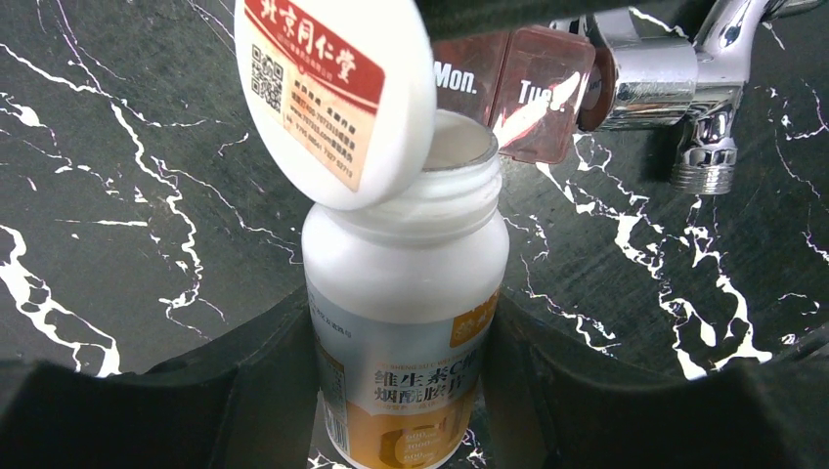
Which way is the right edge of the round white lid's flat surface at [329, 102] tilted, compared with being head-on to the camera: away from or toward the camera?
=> Toward.
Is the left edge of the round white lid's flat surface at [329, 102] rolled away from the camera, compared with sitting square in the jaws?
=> Yes.
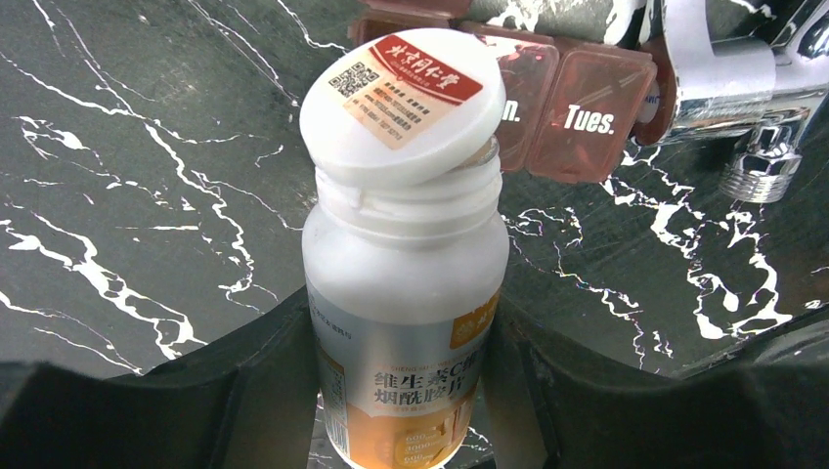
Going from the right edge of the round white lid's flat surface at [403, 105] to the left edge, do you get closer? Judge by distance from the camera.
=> No.
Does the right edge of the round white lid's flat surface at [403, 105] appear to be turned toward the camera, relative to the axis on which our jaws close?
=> Yes.
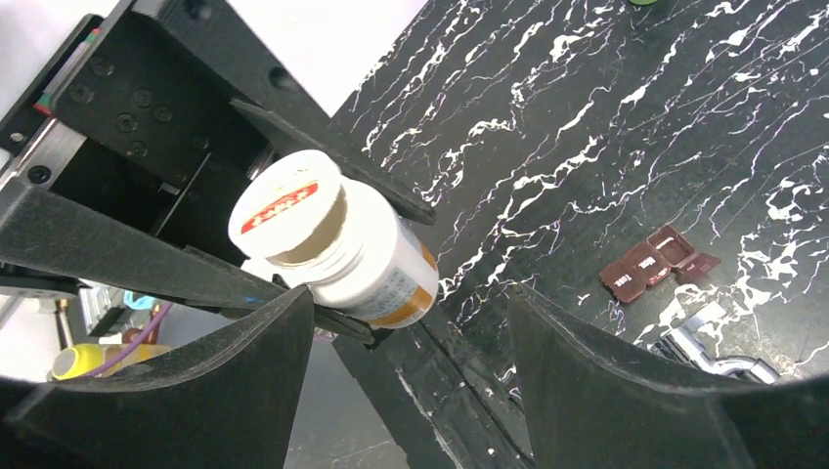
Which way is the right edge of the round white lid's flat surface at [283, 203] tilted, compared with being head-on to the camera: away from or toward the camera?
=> Toward.
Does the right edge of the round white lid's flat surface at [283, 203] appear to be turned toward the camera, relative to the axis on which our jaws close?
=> Yes.
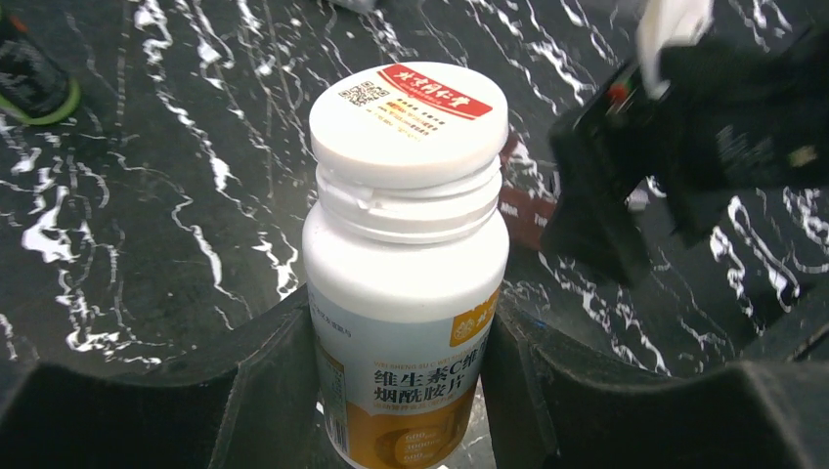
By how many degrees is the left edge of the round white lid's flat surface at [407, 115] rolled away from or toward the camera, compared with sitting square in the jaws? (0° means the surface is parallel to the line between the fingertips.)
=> Away by 4°.
